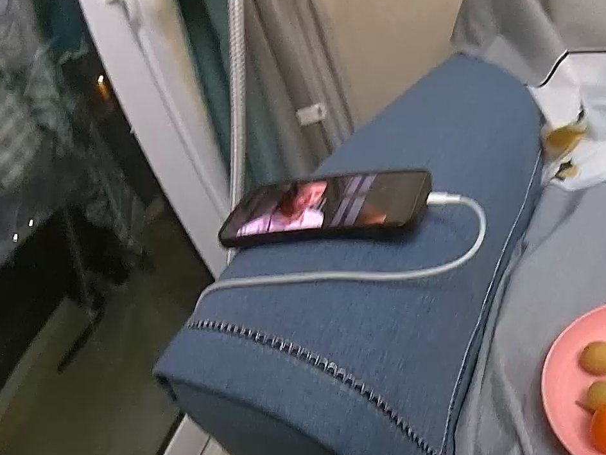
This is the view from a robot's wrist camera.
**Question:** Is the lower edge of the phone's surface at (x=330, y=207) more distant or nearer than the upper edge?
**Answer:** nearer

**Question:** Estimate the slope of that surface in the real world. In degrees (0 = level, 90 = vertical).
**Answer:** 5 degrees

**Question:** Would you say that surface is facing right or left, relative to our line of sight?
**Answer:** left

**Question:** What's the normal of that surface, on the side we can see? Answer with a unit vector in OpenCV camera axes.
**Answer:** x=-0.31, y=-0.80, z=-0.52

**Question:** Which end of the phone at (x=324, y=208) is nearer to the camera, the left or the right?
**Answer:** right

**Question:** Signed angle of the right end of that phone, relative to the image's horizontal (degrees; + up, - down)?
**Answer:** 8

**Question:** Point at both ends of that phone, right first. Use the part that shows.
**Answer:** (x=432, y=197) and (x=217, y=226)

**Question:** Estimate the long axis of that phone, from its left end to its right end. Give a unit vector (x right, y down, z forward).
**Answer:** x=0.92, y=-0.10, z=-0.38

